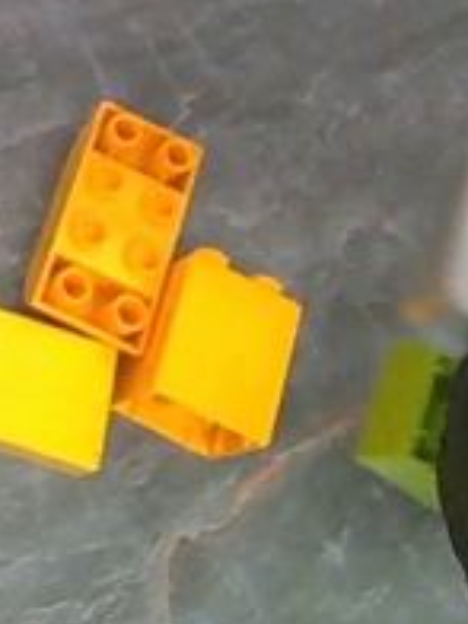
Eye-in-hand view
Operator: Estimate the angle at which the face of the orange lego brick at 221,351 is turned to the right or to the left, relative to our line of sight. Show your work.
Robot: Normal (right, down, forward): x=0.42, y=-0.20, z=-0.88
Result: 25° to the right
